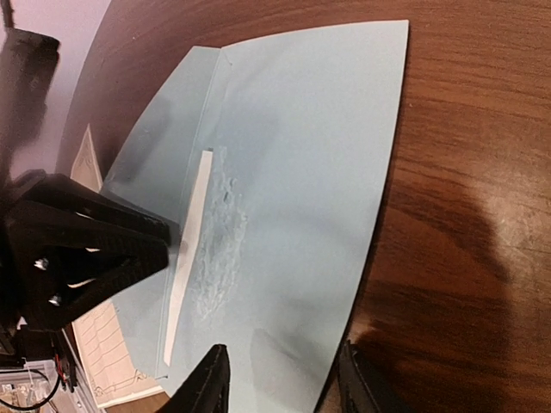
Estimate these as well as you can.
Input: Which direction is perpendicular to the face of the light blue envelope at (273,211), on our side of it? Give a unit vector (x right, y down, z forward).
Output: [-0.59, -0.10, -0.80]
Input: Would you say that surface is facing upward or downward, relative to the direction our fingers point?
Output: upward
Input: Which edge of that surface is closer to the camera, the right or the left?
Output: the right edge
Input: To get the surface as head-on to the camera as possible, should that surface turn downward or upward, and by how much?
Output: turn it downward by 6°
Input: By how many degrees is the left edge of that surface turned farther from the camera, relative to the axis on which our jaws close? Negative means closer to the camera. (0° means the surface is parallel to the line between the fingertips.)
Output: 34
